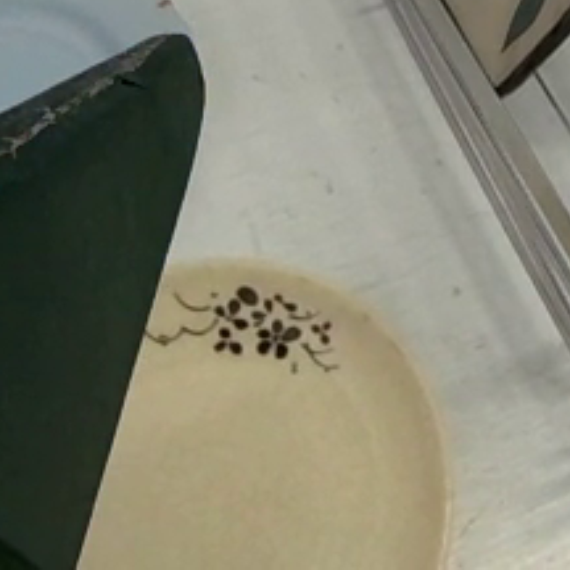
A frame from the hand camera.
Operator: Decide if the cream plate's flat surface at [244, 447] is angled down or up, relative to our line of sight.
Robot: Up.
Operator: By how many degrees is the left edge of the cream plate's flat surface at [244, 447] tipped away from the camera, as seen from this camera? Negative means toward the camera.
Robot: 7
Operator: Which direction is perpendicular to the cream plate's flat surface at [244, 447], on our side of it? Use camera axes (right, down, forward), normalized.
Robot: x=-0.08, y=-0.40, z=-0.91
